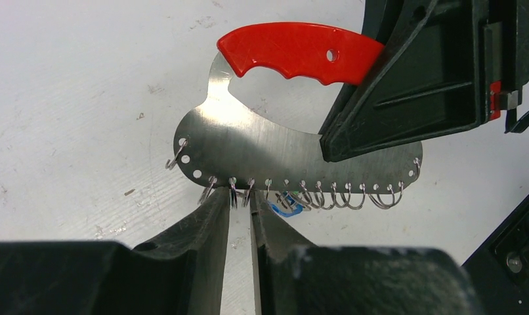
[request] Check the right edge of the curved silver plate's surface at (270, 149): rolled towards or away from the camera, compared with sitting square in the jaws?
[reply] Away from the camera
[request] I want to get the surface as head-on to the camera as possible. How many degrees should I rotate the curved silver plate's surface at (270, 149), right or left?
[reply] Turn it left by 19 degrees
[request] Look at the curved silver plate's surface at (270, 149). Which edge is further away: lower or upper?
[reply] The lower edge
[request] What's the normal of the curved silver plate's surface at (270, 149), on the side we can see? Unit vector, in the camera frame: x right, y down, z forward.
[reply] x=0.29, y=0.19, z=-0.94
